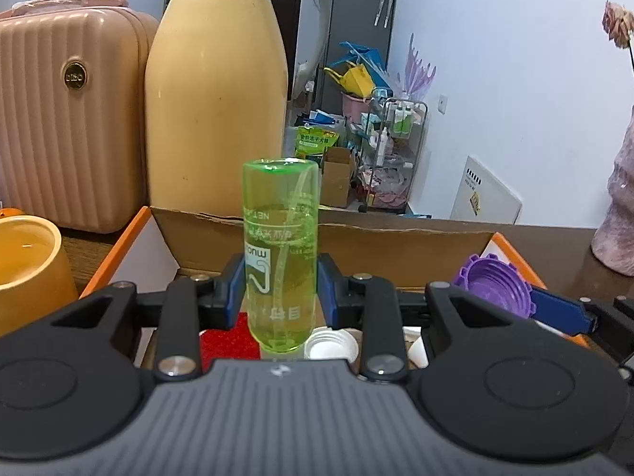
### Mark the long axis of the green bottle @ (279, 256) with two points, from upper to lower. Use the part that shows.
(277, 159) and (281, 353)

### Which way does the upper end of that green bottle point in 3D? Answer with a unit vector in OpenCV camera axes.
[0.00, -0.95, -0.30]

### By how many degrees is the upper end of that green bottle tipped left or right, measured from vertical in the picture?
1° left

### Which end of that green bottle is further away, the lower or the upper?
lower

